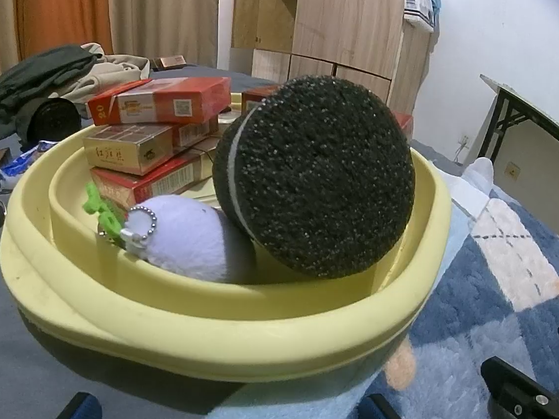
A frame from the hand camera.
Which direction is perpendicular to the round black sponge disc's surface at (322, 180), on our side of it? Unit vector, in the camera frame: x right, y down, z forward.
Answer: (0.33, 0.13, -0.93)
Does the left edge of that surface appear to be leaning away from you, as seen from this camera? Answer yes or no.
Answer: no
